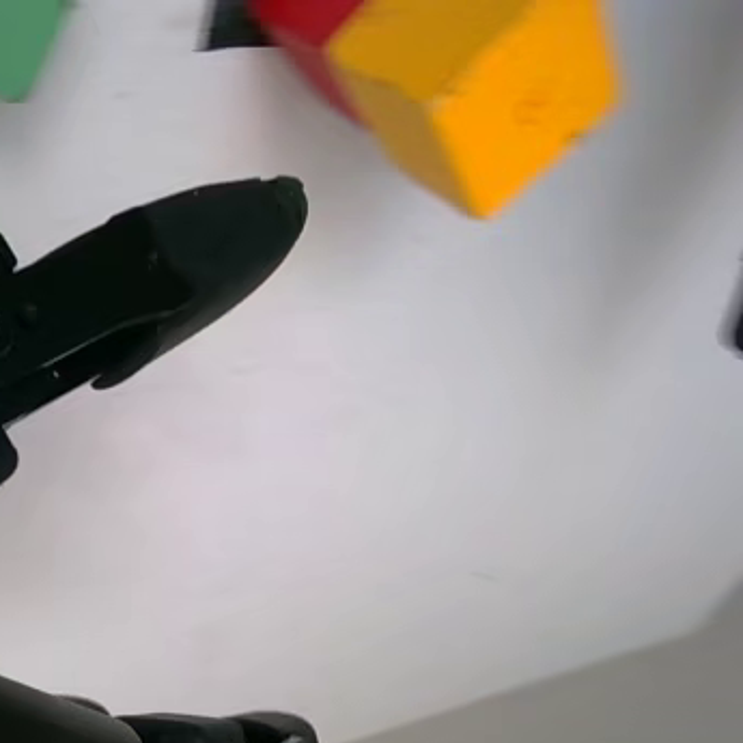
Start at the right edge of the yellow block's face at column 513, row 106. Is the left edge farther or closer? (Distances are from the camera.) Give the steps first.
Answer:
Normal (right, down, forward): (0.56, 0.56, -0.61)
Result: Closer
